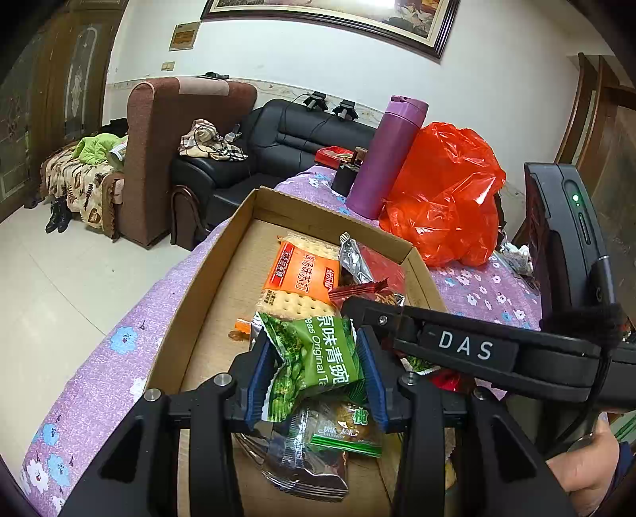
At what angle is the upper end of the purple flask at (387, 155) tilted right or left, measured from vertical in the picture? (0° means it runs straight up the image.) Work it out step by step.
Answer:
Ends: upper (412, 96); lower (360, 214)
Result: 24° right
